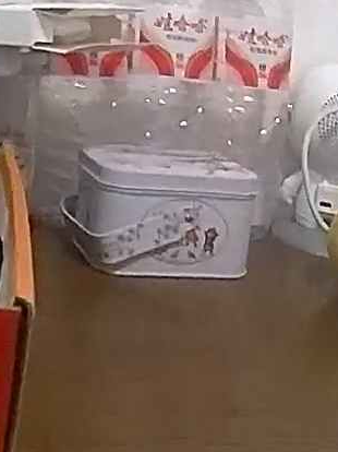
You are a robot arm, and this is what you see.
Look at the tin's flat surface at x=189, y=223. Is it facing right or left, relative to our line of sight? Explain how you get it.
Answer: Normal (right, down, forward): (0.41, 0.21, -0.89)
Result: right
